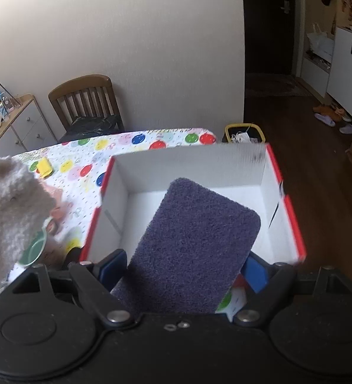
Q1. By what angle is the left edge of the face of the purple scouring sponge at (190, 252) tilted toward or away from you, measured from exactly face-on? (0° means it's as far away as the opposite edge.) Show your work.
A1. Normal (right, down, forward): x=-0.09, y=-0.23, z=-0.97
Result: 2 deg away from me

